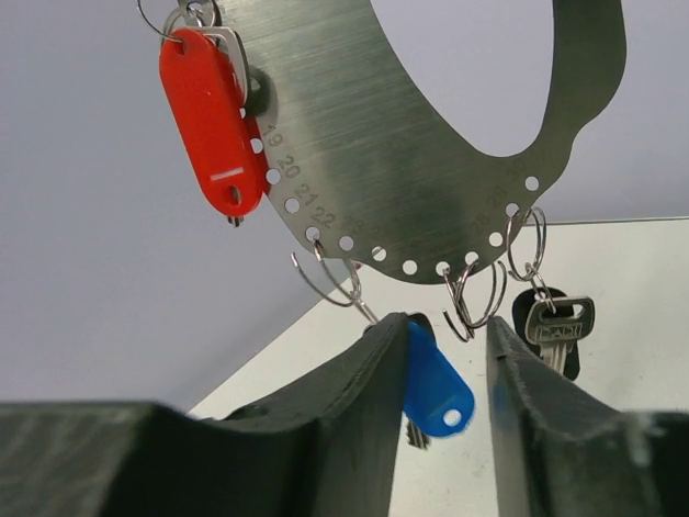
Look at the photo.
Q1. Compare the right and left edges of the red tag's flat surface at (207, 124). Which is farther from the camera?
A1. left

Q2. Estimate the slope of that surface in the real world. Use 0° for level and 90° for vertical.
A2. 82 deg

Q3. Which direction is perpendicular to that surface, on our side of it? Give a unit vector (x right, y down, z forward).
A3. x=-0.27, y=0.31, z=-0.91

